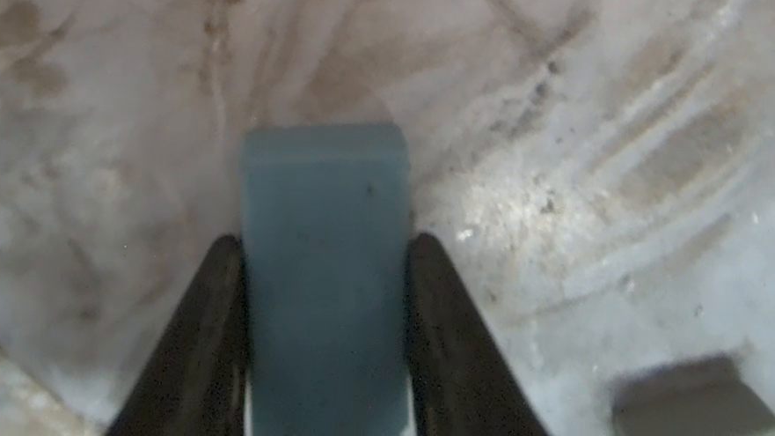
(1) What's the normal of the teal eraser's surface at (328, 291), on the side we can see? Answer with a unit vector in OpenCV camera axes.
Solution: [0.12, 0.42, -0.90]
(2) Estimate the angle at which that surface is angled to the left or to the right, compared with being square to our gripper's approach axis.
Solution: to the right by 2 deg
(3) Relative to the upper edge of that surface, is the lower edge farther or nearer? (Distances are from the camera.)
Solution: farther
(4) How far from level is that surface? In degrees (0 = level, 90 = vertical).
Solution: 8 deg
